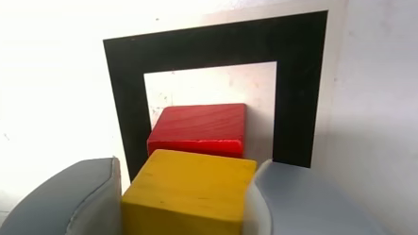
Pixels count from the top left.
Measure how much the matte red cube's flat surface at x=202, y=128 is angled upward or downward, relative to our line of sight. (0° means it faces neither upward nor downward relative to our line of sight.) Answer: up by 64°
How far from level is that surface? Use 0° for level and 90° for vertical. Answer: 89°
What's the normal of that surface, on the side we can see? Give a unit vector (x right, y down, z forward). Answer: [-0.05, -0.91, -0.41]
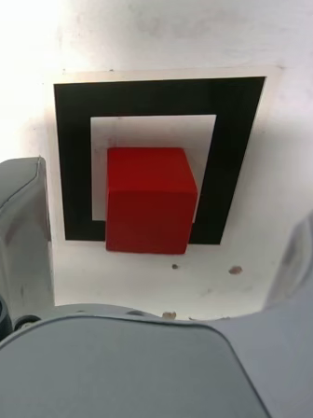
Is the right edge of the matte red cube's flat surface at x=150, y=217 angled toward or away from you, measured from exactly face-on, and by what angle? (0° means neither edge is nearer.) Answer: away by 7°
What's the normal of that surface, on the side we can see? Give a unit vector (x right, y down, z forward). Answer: [0.11, 0.62, -0.78]
